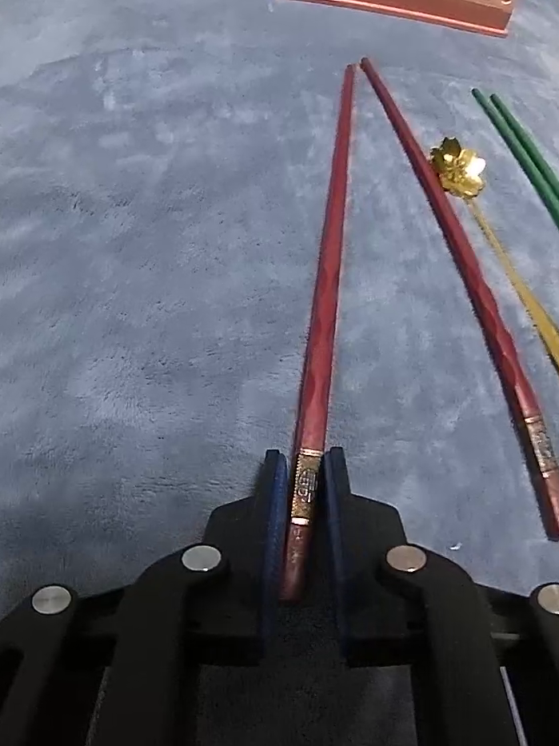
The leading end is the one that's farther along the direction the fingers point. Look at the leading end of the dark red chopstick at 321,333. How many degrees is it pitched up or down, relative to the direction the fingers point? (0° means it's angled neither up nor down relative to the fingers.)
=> 43° up
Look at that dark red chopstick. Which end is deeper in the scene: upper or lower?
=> The upper end
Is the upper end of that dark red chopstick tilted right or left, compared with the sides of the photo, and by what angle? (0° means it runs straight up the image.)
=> 6° right
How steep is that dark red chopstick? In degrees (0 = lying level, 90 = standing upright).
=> 1°
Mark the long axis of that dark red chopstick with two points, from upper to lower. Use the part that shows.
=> 350,65 and 289,600
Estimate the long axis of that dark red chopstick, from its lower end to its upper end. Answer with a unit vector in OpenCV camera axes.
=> (0.14, -0.89, 0.44)
